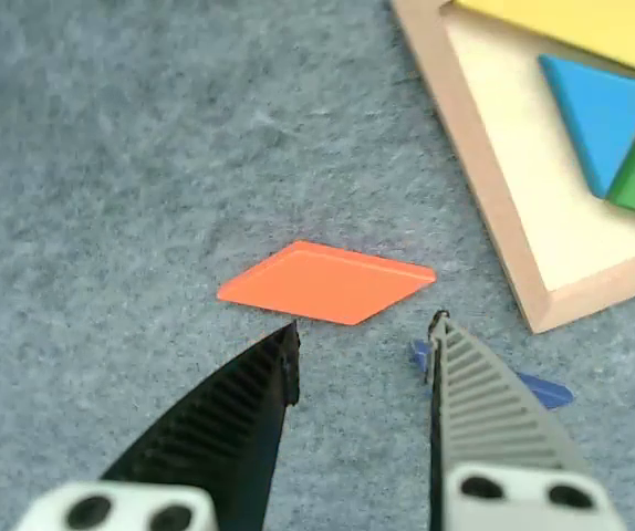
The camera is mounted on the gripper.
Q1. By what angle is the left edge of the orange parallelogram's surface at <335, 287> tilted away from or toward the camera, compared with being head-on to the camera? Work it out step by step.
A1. Normal (right, down, forward): (-0.06, 0.47, -0.88)
Result: 2 degrees away.

